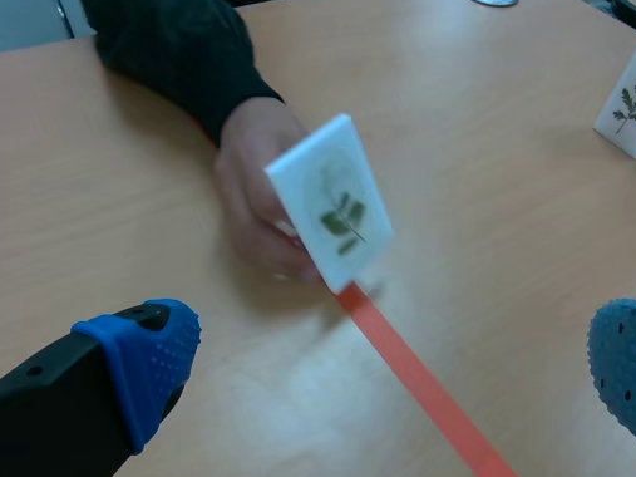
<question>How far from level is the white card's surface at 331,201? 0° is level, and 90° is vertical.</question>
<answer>66°</answer>
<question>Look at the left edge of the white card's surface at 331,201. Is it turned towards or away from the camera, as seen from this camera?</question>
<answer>towards</answer>
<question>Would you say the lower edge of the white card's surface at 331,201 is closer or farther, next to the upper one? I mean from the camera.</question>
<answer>farther</answer>
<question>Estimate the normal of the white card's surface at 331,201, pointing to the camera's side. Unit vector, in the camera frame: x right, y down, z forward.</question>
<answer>(0.63, 0.25, -0.73)</answer>
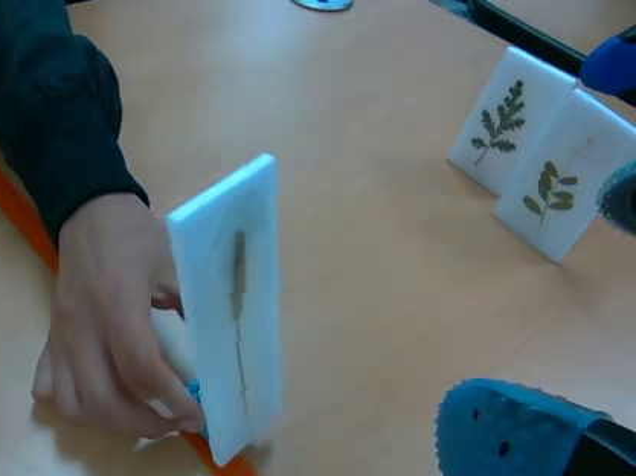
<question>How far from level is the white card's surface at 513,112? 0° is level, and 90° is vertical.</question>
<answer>79°</answer>
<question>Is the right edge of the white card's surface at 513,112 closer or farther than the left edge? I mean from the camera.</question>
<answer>closer</answer>
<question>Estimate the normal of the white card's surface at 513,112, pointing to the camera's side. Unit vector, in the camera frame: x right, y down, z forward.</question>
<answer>(-0.66, 0.15, -0.74)</answer>
